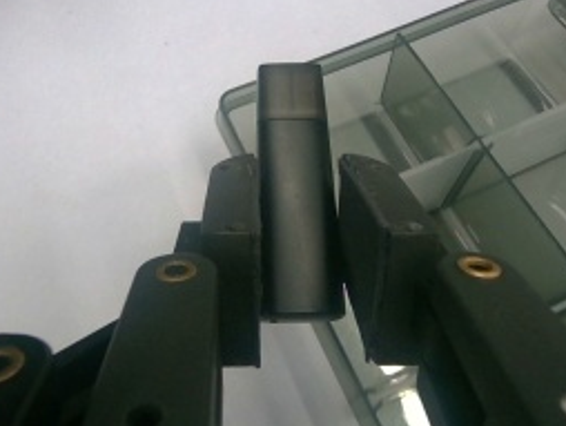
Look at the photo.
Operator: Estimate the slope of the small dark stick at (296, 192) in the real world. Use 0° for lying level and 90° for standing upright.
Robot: 3°
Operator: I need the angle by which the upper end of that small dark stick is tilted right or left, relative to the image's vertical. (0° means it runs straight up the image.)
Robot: 3° left
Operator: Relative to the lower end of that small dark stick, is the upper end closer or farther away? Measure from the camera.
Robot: farther away
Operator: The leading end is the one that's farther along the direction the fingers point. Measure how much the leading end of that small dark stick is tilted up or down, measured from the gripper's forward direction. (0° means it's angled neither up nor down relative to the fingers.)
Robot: 44° up
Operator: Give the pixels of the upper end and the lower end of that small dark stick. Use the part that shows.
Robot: (289, 62) and (303, 321)
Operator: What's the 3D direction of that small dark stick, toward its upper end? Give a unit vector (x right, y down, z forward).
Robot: x=-0.03, y=-0.89, z=0.46
